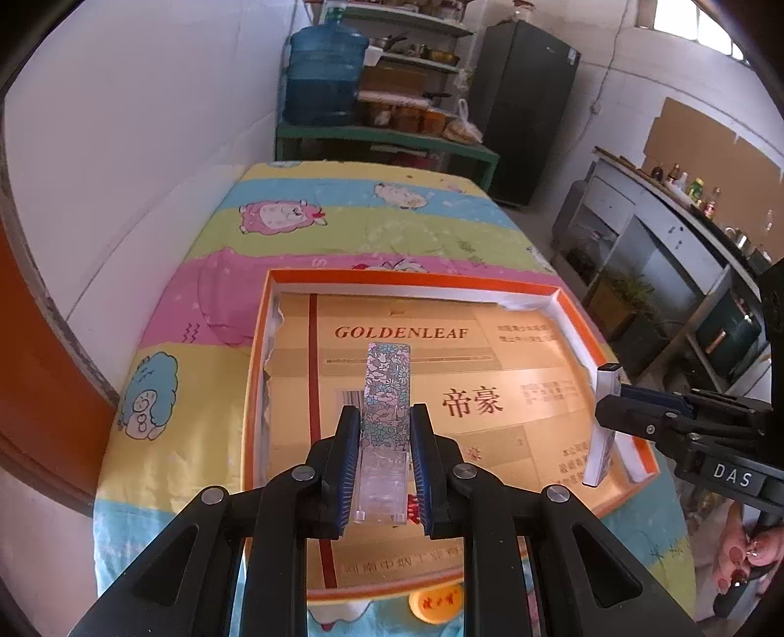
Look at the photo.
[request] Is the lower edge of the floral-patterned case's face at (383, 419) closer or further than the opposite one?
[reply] Closer
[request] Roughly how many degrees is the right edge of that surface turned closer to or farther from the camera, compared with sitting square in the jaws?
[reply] 2 deg farther from the camera
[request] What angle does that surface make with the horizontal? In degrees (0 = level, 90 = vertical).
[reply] 13 deg
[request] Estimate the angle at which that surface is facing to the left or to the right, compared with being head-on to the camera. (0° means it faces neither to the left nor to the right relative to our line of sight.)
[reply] 3 deg to the right
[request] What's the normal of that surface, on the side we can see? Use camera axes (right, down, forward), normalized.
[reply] (0.07, -0.57, -0.82)
